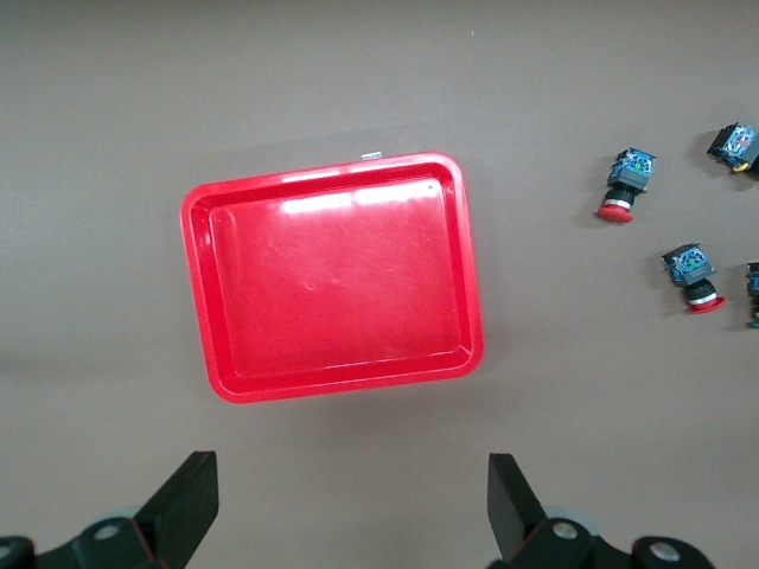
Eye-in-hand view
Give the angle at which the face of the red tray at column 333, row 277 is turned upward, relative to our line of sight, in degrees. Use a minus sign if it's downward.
-4
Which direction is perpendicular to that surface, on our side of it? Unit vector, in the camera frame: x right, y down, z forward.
(-0.04, 0.09, -1.00)
